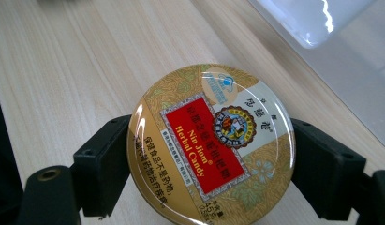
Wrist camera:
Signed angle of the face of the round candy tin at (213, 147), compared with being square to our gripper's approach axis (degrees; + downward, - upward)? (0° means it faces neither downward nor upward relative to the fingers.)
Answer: -34
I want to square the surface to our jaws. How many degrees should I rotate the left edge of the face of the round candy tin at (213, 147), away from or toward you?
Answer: turn it 2 degrees toward me
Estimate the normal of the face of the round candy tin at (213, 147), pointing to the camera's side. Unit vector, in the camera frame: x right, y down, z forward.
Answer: [0.00, -0.27, -0.96]
